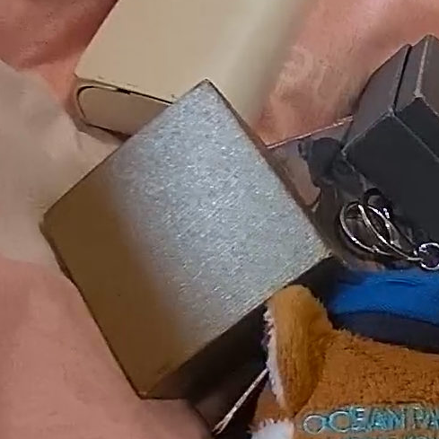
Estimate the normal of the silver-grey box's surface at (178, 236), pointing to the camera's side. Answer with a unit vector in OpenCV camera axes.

x=-0.31, y=-0.21, z=-0.93

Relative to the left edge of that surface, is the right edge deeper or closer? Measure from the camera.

closer

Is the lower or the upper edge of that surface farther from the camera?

upper

